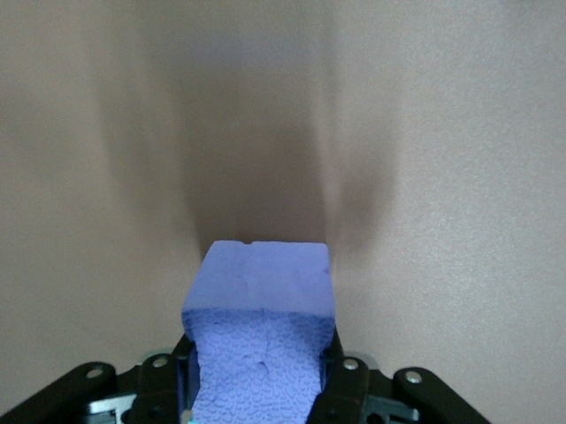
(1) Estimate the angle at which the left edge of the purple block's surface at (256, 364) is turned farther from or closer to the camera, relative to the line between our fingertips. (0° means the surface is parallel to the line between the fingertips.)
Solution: 3 deg farther
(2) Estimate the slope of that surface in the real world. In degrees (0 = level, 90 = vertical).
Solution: 10 deg
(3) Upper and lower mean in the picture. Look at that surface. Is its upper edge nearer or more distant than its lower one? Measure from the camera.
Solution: nearer
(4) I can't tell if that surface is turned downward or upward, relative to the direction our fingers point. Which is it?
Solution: down
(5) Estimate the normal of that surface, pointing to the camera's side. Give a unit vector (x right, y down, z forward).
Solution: (-0.05, 0.28, -0.96)
